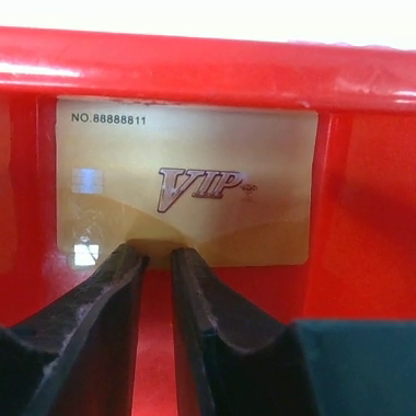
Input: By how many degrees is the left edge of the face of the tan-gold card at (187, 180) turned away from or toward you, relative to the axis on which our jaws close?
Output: 0°
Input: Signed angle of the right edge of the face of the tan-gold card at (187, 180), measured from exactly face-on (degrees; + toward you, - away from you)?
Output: -4
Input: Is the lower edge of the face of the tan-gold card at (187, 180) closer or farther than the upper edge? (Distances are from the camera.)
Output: farther
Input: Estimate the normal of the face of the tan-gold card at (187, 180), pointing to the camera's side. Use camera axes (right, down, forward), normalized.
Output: [0.11, 0.24, -0.96]
